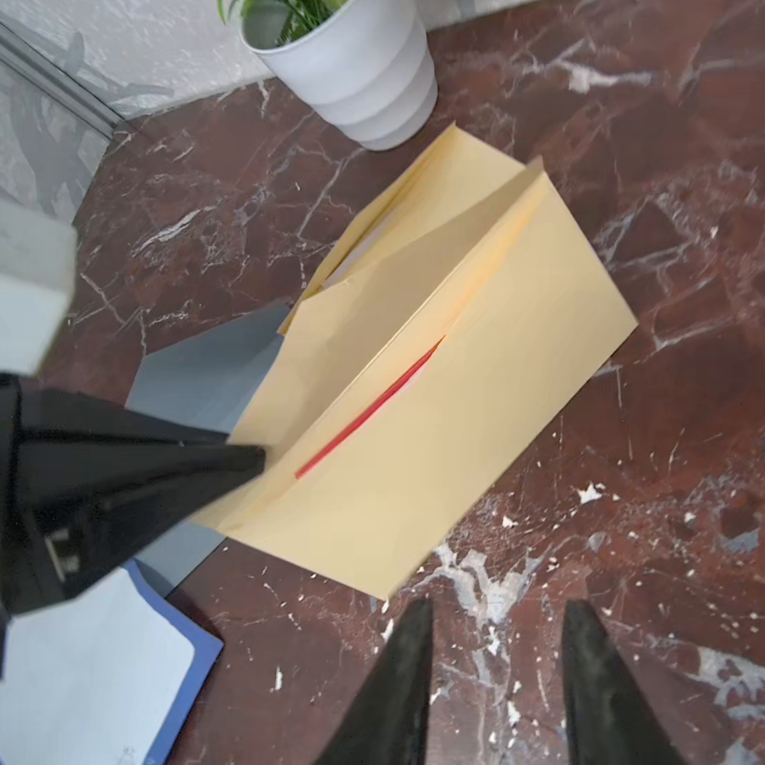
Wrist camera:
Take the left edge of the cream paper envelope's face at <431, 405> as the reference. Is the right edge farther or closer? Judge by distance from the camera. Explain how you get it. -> Normal (right, down, forward): (0.29, 0.53, -0.80)
Result: Farther
